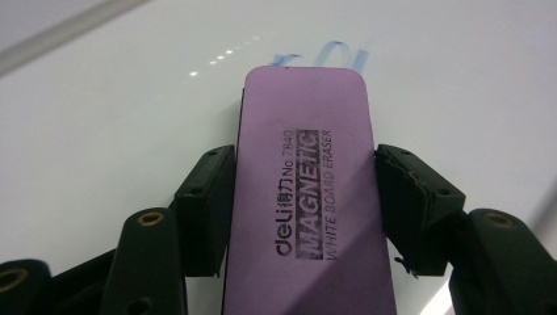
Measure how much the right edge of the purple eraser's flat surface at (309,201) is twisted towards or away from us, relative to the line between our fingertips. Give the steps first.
Normal (right, down, forward): (0.01, -0.42, -0.91)
Line between the fingertips: (1.00, 0.01, 0.00)
Result: Away by 1 degree.
